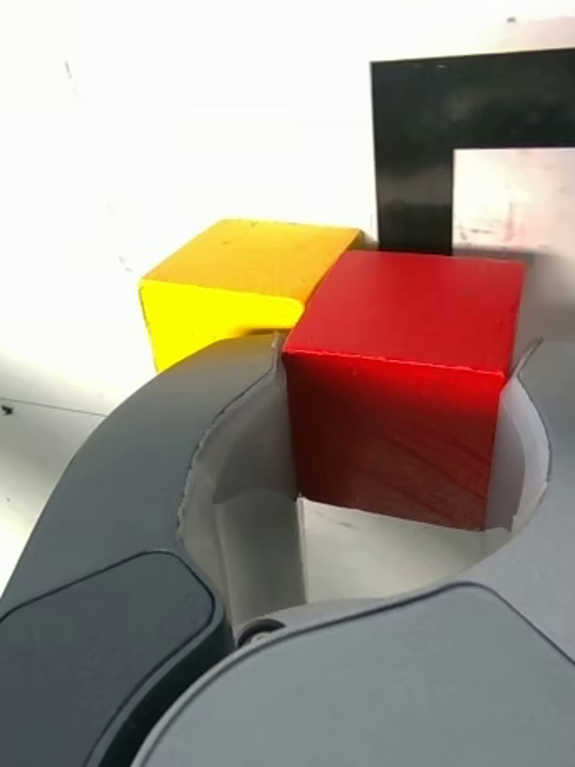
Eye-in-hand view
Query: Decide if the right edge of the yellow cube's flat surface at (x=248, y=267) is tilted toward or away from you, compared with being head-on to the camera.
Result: Toward me.
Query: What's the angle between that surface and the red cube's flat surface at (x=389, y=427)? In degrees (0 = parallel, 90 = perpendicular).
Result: 88°.
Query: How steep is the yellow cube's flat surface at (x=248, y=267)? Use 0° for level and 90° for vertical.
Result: 89°.
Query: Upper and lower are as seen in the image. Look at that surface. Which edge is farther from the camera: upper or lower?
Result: The upper edge.
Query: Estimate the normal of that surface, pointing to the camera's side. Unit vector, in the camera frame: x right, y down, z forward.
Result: [-0.07, -0.83, -0.56]
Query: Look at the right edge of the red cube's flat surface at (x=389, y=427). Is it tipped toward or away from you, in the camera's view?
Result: Toward me.
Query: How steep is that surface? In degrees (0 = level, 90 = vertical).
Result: 2°.
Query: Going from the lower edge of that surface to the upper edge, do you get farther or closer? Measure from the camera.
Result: Closer.
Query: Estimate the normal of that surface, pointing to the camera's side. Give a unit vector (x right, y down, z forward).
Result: [-0.36, 0.51, -0.78]
